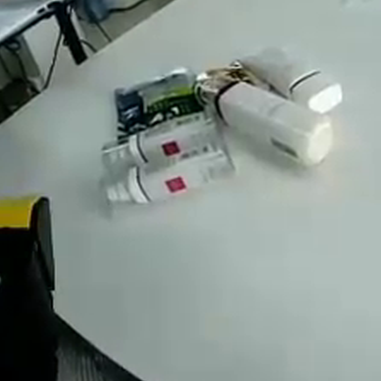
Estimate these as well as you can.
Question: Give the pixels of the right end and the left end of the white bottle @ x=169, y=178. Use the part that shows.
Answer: x=230, y=157 and x=107, y=197

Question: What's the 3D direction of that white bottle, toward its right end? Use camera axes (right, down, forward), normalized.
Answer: x=0.93, y=-0.33, z=-0.15

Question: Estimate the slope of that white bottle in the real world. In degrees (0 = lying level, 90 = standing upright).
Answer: 0°

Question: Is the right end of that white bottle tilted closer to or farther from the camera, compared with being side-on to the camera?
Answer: closer to the camera

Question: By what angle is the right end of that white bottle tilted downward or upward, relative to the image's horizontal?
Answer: upward by 18°

